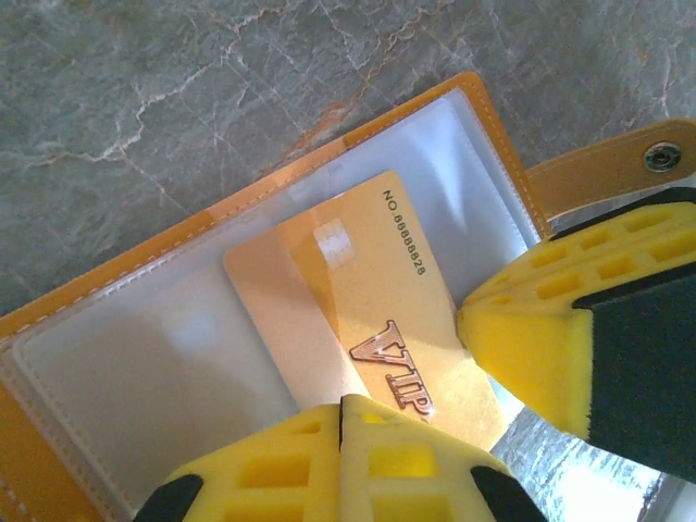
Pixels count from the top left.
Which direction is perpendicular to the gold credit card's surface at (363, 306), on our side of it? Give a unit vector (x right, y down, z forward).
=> (0.45, -0.11, -0.89)
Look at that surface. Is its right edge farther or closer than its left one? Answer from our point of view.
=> farther
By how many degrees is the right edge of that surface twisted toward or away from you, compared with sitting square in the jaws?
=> 28 degrees away from me
